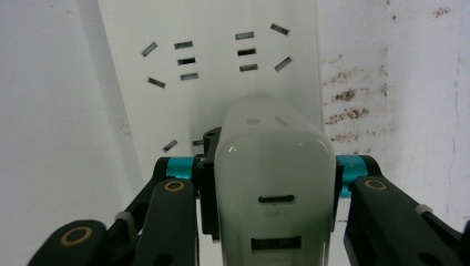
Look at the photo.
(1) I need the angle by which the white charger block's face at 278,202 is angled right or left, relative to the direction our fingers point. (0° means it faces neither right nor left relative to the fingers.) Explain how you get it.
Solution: Normal (right, down, forward): x=0.02, y=0.28, z=-0.96
Fingers: x=-0.01, y=-0.31, z=0.95
Result: Right by 1°.
